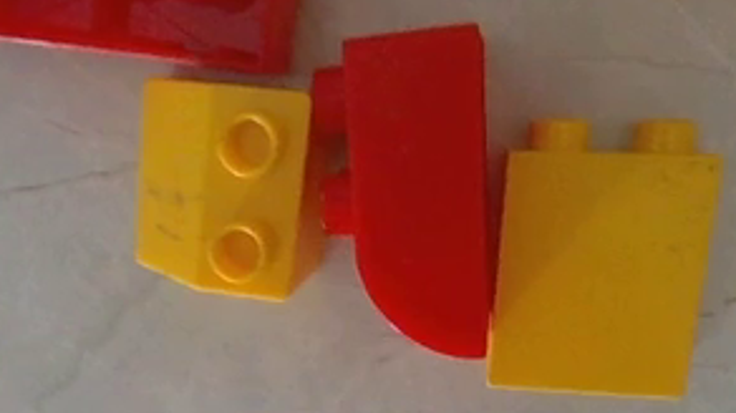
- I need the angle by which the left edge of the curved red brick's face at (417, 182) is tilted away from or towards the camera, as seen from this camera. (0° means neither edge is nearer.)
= Away from the camera by 4 degrees.
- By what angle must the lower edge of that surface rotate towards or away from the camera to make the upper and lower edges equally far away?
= Turn it towards the camera by 4 degrees.
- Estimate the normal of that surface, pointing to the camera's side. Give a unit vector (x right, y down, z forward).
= [-0.11, 0.10, -0.99]
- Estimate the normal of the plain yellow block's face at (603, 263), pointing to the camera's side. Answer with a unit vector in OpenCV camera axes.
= [-0.09, 0.09, -0.99]
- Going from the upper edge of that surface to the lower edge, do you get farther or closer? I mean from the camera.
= Farther.
